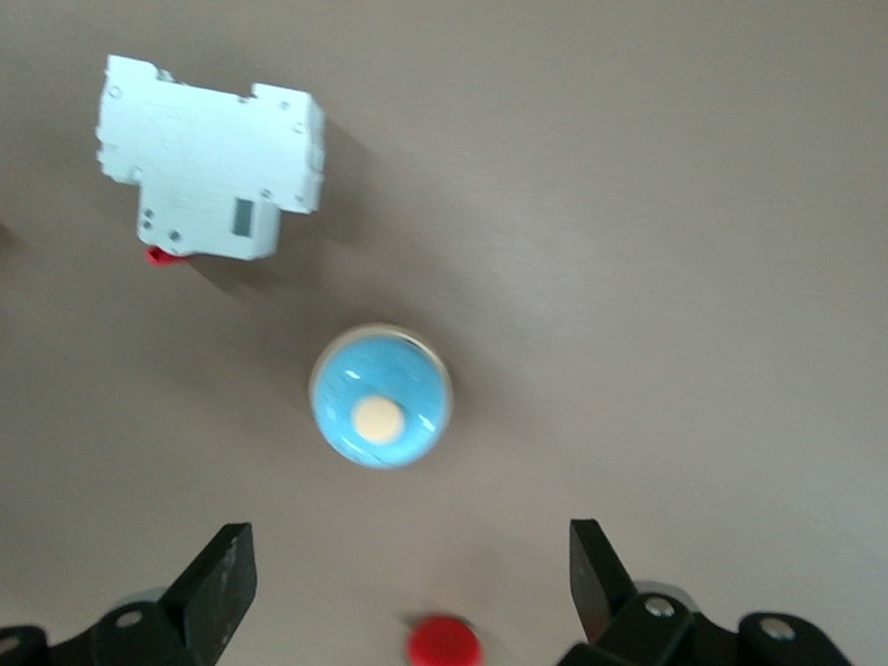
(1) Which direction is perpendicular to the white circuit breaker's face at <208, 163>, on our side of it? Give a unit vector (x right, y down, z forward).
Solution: (0.09, 0.21, -0.97)
